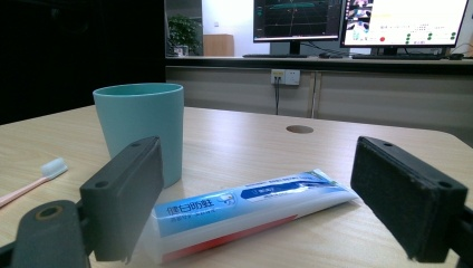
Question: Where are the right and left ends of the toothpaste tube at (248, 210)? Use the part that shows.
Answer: (350, 178) and (141, 243)

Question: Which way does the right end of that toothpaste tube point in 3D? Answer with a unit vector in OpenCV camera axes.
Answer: x=0.86, y=-0.11, z=0.49

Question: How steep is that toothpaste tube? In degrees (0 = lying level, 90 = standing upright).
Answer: 3 deg

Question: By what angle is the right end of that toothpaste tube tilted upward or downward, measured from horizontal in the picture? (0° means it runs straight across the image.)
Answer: 17 deg upward

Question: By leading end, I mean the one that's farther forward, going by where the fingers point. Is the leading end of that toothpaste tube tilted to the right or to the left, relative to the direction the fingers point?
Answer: To the right

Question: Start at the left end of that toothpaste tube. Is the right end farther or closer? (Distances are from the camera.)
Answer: Farther

